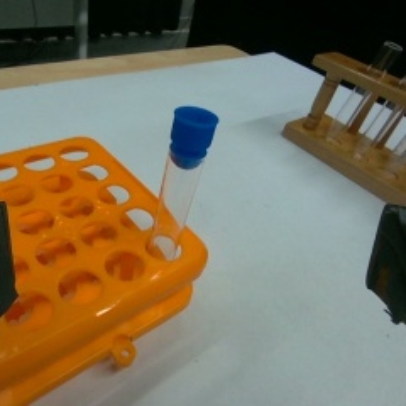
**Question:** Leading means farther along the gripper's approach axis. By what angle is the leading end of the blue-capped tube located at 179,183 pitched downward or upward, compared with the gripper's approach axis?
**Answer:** 64° down

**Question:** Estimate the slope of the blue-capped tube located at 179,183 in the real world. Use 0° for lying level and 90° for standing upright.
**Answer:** 88°

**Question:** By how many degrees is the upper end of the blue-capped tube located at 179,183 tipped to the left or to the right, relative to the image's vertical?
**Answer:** 15° right

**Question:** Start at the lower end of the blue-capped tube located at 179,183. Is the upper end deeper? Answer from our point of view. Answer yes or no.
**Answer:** no

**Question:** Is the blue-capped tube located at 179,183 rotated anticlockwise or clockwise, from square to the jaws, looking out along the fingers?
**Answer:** clockwise

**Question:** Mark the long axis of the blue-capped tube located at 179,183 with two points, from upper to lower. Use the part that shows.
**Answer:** 199,107 and 160,257

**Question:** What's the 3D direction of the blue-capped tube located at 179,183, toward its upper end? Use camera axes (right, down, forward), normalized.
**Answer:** (0.24, -0.72, -0.65)

